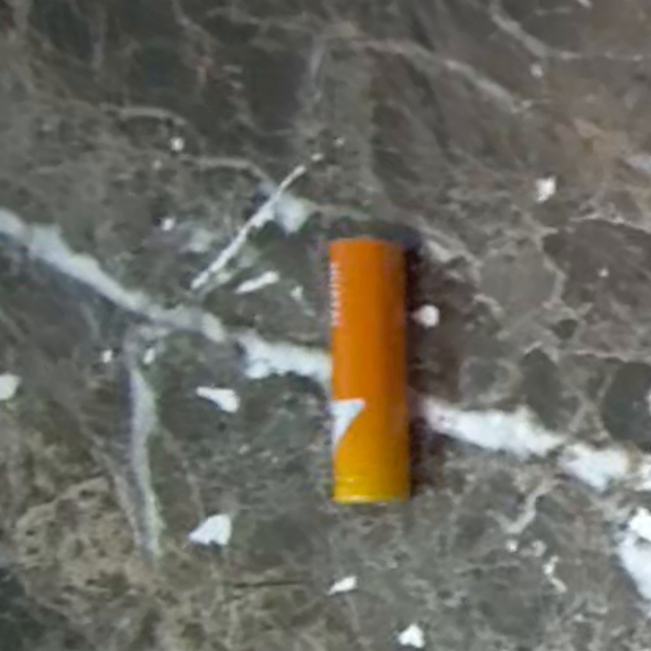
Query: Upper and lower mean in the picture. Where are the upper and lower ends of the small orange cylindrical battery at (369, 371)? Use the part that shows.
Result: (367, 238) and (371, 503)
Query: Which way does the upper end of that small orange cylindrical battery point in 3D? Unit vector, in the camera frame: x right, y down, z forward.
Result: (0.01, -0.99, 0.15)
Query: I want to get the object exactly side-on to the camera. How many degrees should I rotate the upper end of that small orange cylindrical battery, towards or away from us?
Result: turn it 7 deg towards us
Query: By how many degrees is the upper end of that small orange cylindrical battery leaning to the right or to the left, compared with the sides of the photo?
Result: 1 deg to the left
